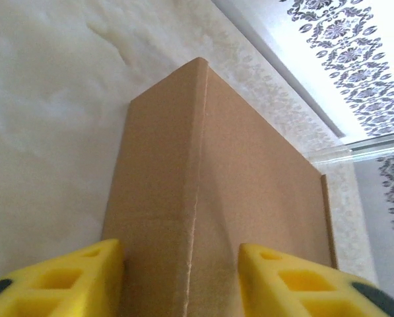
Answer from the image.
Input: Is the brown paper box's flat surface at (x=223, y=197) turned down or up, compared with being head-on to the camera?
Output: up
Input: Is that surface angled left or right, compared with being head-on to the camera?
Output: right
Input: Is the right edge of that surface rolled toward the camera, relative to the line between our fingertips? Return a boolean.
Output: false
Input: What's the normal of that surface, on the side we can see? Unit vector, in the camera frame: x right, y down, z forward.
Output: (0.77, -0.22, -0.60)
